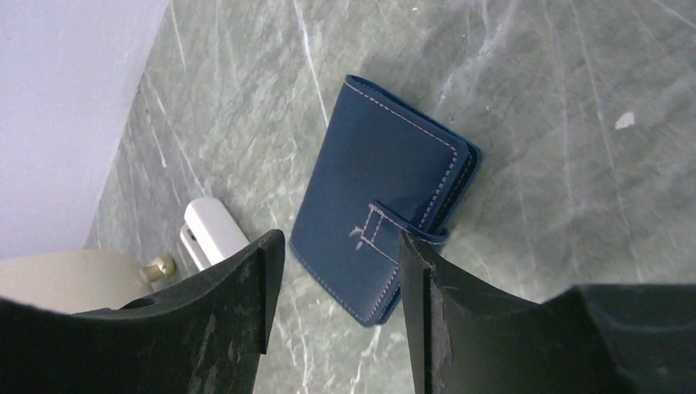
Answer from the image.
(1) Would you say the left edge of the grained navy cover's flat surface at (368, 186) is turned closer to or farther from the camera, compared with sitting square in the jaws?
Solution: Farther
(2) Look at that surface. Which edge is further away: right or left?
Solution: Left
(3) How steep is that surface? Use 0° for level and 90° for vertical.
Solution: 2 degrees
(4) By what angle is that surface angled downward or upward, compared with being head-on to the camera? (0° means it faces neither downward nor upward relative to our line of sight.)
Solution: 8 degrees down
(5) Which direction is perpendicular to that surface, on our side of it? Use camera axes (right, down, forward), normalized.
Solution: (-0.66, 0.13, -0.74)
